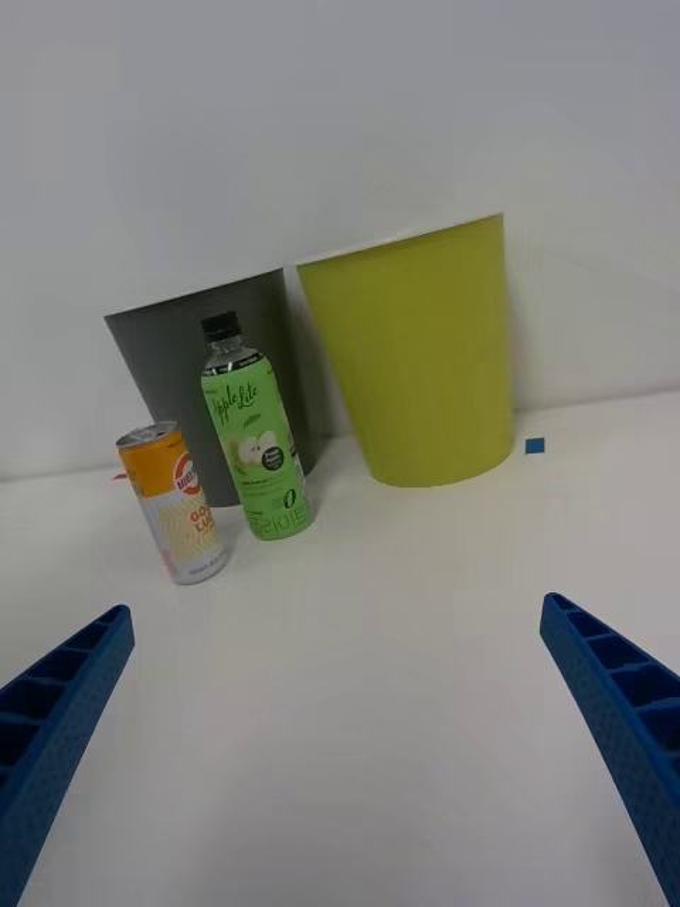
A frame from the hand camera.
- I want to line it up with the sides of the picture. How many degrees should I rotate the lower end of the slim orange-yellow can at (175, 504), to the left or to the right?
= turn it 22° left
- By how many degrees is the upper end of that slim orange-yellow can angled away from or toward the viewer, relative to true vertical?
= 1° away
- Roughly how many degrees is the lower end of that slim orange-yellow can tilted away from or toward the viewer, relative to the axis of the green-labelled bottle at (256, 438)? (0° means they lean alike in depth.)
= 0°
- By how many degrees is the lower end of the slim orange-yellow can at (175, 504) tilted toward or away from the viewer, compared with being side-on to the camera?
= 20° away
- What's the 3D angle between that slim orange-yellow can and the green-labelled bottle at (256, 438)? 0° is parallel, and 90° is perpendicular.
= 2°
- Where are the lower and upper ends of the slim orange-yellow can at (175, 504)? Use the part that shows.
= (206, 580) and (144, 427)
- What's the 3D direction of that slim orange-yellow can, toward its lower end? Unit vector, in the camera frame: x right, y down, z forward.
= x=0.25, y=0.90, z=0.35
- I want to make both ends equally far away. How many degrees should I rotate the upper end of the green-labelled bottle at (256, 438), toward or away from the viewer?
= turn it 17° away from the viewer
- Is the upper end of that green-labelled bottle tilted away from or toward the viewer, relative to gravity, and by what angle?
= 1° away
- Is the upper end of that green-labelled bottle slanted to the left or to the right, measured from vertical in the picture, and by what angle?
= 16° left
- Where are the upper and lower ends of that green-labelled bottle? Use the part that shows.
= (227, 336) and (285, 538)
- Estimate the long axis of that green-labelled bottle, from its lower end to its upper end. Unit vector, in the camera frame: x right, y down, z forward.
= x=-0.22, y=-0.92, z=-0.34
